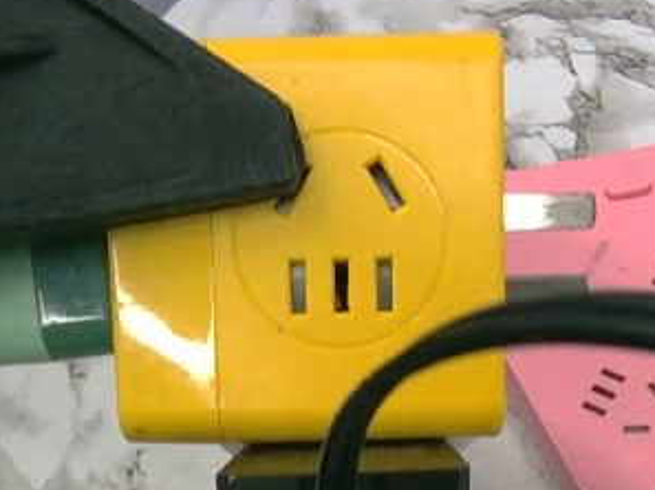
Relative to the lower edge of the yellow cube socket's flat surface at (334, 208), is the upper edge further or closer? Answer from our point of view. further
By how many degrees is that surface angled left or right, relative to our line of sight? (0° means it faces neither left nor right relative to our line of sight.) left by 2°
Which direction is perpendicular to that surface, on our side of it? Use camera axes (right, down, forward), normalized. x=-0.05, y=-0.13, z=-0.99
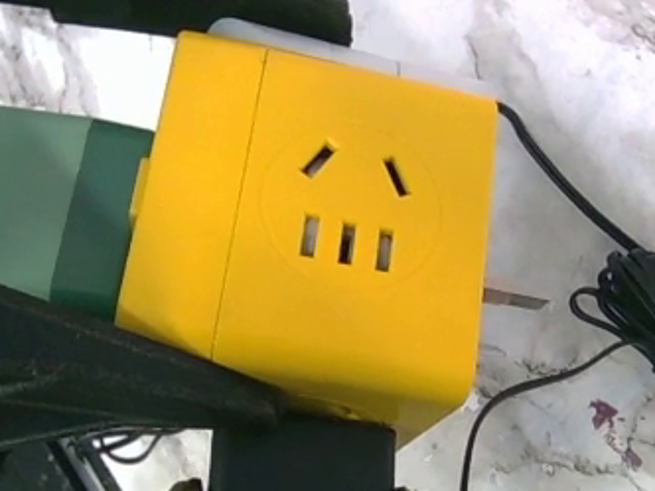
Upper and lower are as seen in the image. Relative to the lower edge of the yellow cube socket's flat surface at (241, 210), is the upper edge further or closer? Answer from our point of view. further
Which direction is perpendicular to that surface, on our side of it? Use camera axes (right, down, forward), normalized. x=0.15, y=-0.41, z=-0.90
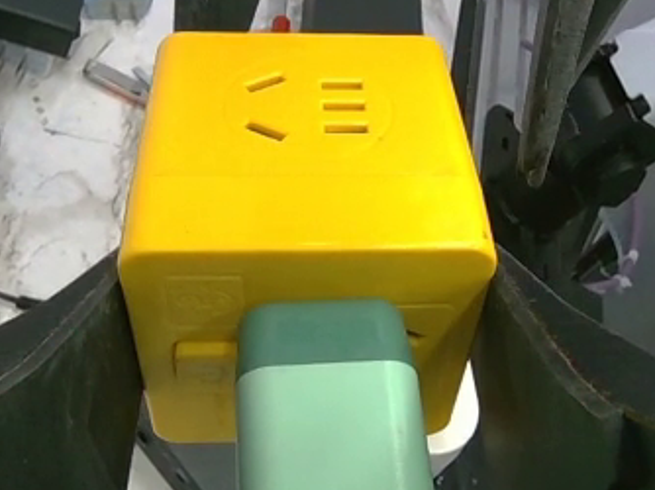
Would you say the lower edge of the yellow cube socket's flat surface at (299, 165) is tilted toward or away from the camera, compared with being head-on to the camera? toward
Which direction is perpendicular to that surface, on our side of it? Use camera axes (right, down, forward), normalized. x=0.05, y=-0.63, z=-0.77
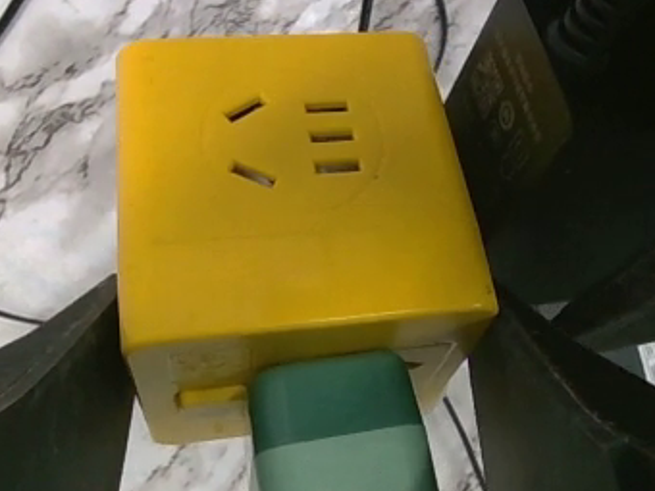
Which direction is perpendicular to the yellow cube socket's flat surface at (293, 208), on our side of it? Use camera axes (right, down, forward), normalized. x=0.11, y=-0.48, z=-0.87
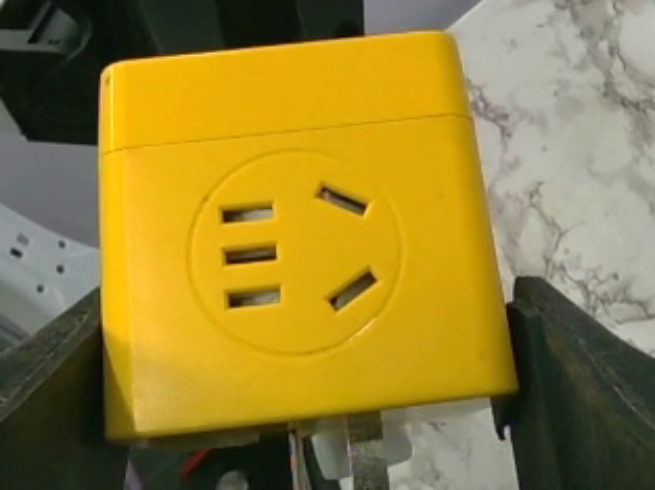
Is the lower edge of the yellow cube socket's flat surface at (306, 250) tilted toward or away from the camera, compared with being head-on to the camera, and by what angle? toward by 15°
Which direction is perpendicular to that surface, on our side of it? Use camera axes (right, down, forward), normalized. x=-0.05, y=-0.27, z=-0.96
